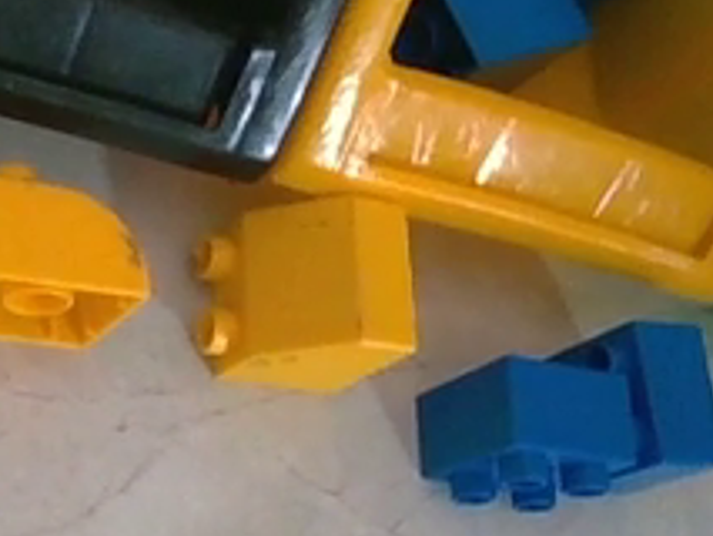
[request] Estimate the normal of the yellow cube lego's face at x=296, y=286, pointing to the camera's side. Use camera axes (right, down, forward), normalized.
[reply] x=-0.25, y=-0.33, z=-0.91
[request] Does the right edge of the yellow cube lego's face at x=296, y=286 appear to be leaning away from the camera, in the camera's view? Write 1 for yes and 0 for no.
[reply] 0
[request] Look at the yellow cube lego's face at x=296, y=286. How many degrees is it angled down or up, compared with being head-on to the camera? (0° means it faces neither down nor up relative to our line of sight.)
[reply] Up by 19 degrees.
